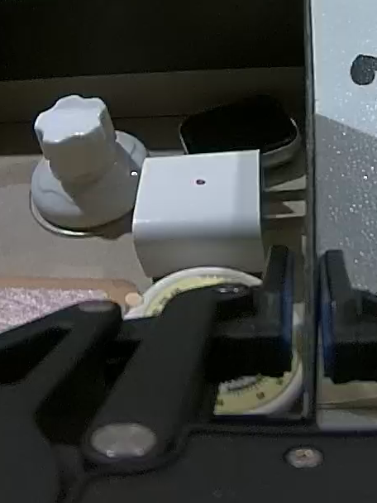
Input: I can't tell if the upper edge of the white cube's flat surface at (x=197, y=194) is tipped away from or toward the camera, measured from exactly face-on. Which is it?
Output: away
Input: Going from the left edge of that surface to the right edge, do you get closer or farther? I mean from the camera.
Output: closer
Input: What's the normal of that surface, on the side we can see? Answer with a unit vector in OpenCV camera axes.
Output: [-0.18, -0.62, -0.77]
